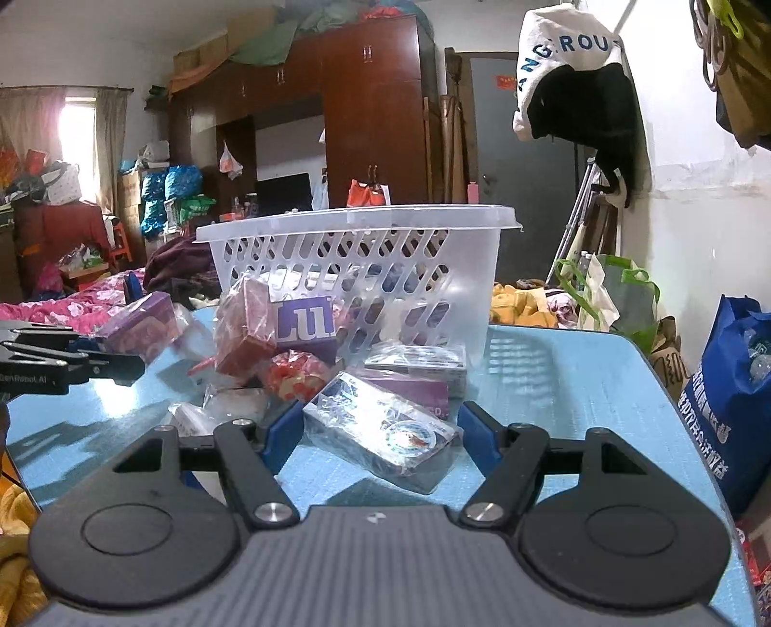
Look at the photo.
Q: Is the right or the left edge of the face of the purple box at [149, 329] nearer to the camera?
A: Left
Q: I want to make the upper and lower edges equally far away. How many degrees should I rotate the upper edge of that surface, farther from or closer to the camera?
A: Turn it closer to the camera by 2°
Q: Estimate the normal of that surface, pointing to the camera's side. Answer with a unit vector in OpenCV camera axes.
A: [0.89, -0.06, -0.45]
